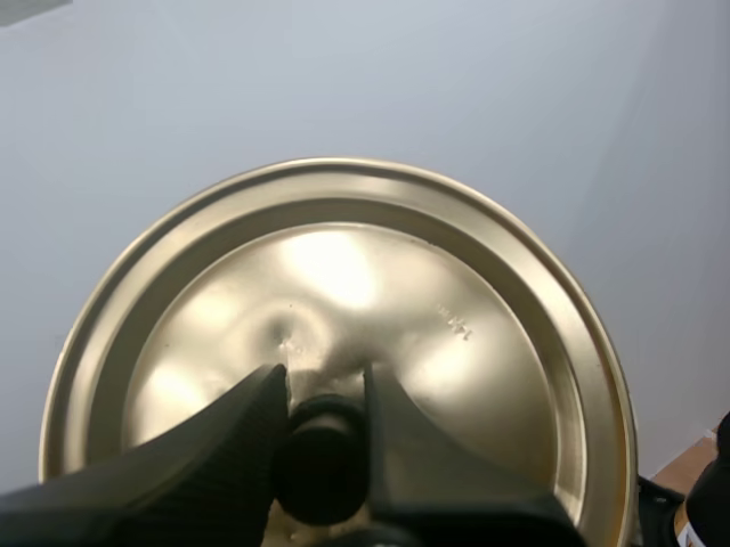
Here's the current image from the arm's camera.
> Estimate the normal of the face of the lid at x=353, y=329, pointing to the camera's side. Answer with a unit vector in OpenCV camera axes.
(-0.05, -0.10, -0.99)
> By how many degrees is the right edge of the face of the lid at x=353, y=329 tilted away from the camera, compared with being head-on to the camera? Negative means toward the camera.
-4
